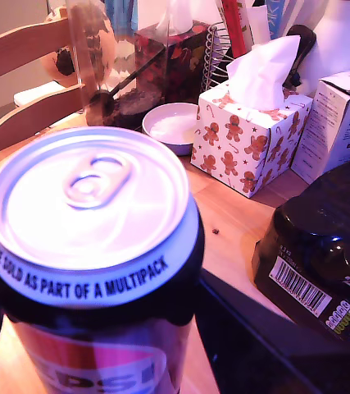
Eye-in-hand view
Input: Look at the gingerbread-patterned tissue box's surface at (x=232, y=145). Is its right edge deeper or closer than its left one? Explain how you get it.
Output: Normal (right, down, forward): [-0.69, 0.49, -0.54]
Result: closer
